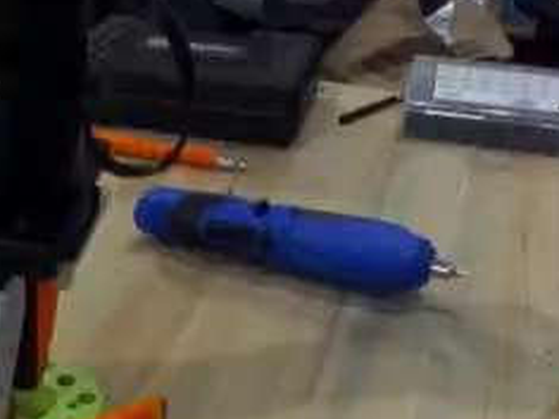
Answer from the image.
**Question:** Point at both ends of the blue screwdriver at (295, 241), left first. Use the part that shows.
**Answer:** (135, 207) and (462, 276)

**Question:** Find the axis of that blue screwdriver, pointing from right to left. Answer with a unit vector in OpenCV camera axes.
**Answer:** x=-0.94, y=-0.20, z=0.28

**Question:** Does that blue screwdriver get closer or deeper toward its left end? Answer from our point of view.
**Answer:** Deeper.

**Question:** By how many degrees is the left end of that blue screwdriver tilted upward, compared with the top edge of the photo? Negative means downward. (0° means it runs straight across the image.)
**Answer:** 12

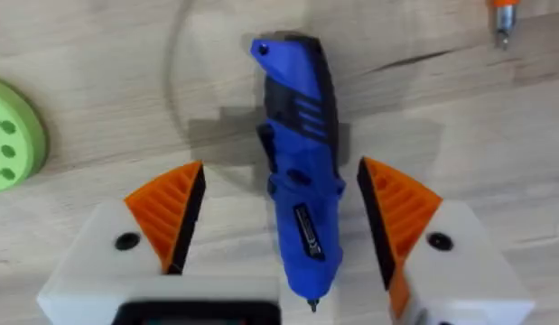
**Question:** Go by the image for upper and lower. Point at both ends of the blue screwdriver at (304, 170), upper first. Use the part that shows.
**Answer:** (295, 34) and (313, 311)

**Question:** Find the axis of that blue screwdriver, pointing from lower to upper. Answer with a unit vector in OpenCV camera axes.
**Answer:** x=-0.08, y=-0.94, z=-0.34

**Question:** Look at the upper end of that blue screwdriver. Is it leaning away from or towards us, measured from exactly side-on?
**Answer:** Towards.

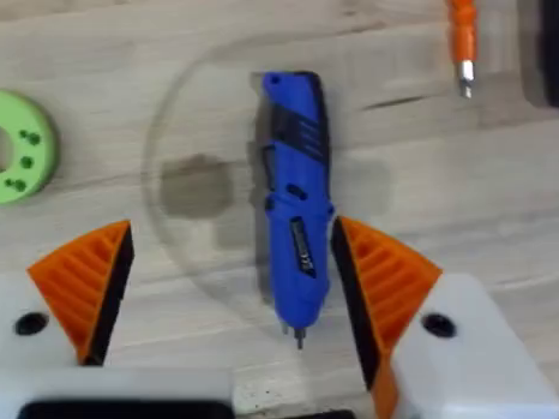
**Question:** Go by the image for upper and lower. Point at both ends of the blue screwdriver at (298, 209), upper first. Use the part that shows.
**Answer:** (295, 70) and (301, 348)

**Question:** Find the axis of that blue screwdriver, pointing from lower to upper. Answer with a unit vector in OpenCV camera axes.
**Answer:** x=-0.03, y=-0.99, z=-0.16

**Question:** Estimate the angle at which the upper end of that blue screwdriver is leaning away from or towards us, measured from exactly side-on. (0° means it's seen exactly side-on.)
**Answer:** 10 deg towards.

